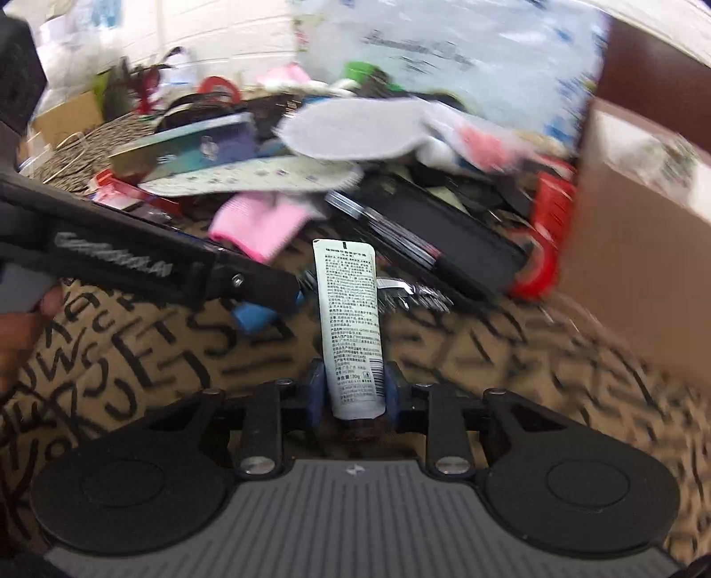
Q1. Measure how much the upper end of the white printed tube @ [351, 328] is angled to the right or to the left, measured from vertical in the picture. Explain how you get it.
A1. Ends: upper [346, 236]; lower [357, 419]
Result: 3° left

